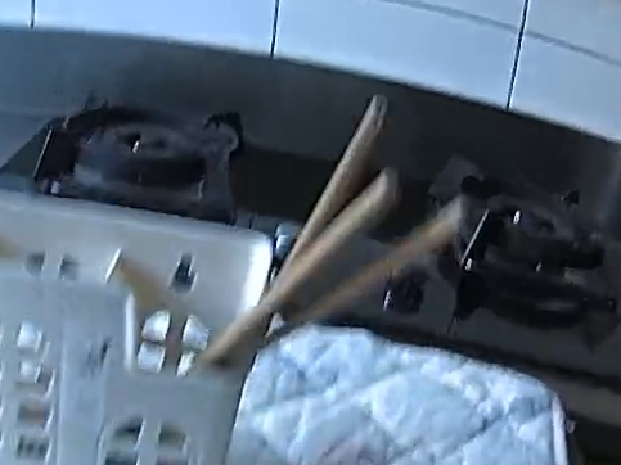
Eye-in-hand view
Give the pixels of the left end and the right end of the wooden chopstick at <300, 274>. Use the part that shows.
<202, 370> and <396, 176>
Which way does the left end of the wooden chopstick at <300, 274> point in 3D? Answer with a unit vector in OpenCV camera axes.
x=-0.50, y=0.52, z=0.69
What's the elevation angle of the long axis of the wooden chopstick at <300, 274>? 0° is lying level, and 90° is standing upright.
56°
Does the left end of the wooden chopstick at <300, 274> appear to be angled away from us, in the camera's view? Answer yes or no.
Yes
